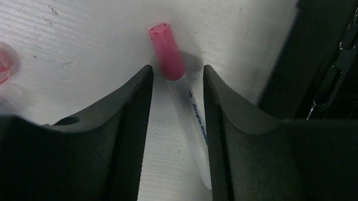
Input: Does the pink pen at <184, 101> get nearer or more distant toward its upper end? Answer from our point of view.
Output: Nearer
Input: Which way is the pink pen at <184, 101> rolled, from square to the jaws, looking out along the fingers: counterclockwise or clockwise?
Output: Counterclockwise
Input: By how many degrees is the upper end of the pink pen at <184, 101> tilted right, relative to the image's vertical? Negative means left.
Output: -18
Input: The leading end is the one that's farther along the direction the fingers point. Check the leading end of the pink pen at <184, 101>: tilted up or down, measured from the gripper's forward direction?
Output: Up
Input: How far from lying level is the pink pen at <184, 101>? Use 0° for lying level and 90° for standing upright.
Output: 4 degrees
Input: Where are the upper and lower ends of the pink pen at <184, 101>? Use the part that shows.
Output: <159, 24> and <212, 188>
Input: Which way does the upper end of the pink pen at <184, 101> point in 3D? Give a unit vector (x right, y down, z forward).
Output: (-0.27, -0.78, -0.56)
